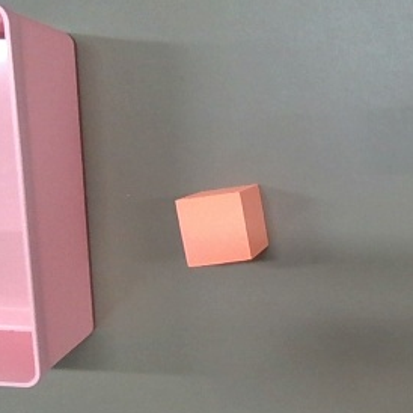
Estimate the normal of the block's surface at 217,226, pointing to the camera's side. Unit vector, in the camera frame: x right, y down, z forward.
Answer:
[-0.33, 0.14, -0.94]
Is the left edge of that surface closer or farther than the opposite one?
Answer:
farther
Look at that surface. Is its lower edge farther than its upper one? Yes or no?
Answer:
yes
